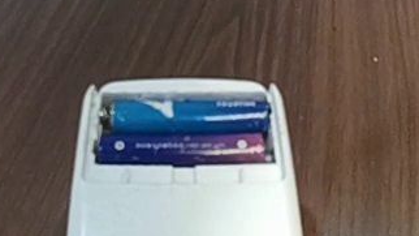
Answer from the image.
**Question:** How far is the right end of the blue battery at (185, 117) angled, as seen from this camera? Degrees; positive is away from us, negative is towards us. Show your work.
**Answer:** Ends: right (268, 115); left (102, 117)
Axis, left to right (right, down, forward): (1.00, -0.02, 0.08)
Result: 2

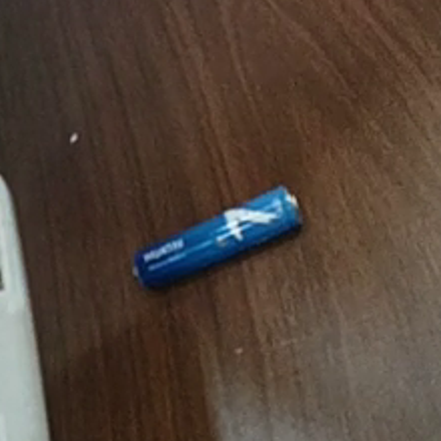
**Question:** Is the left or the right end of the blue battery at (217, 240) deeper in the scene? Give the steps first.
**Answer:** Ends: right (297, 203); left (136, 276)
Axis, left to right (right, down, forward): (0.90, -0.40, -0.16)
Result: left

